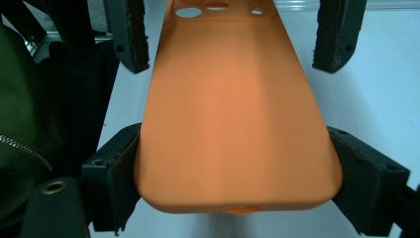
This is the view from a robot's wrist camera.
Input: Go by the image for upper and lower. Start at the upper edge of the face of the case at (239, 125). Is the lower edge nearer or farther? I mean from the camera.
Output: nearer
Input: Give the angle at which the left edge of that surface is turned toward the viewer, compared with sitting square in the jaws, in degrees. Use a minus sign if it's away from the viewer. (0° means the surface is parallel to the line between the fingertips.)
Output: 0
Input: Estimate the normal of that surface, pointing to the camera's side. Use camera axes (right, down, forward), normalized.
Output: [0.02, -0.59, -0.80]
